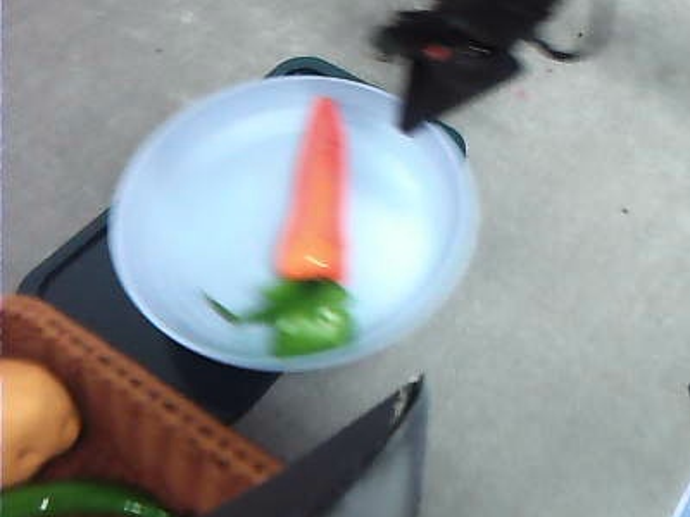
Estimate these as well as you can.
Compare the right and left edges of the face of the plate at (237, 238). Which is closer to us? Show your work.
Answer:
Normal (right, down, forward): (-0.09, -0.57, -0.82)
Result: Right.
